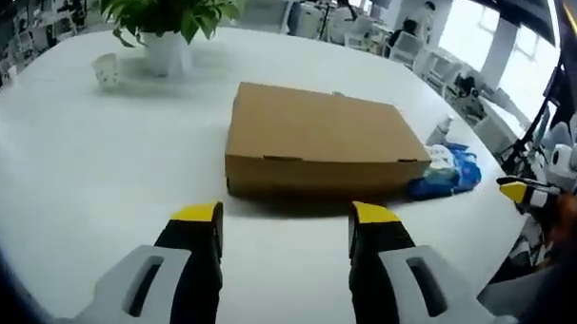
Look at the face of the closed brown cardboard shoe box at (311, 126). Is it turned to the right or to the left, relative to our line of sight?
right
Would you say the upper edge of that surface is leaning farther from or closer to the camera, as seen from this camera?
farther
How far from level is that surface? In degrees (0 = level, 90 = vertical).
1°
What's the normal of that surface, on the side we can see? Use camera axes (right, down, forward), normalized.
x=0.19, y=-0.63, z=-0.75
